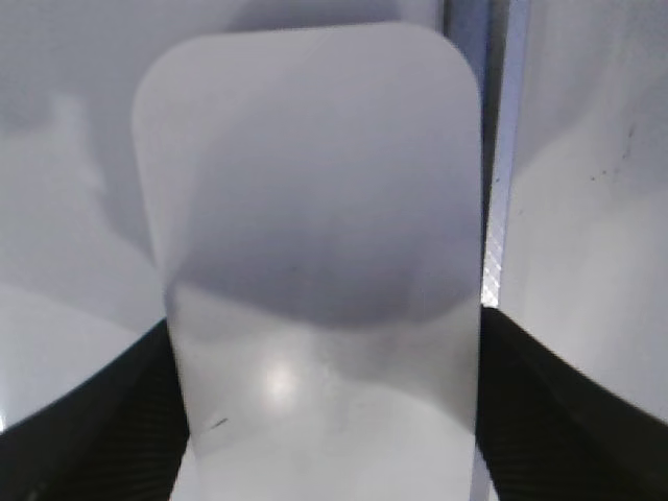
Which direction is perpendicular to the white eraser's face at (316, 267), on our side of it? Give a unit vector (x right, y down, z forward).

x=0.06, y=0.33, z=-0.94

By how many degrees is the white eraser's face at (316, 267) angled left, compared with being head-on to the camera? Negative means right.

-2

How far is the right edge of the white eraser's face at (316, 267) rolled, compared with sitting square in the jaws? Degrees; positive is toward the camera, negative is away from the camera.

-2

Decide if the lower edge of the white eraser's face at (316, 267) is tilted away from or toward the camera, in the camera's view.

away from the camera

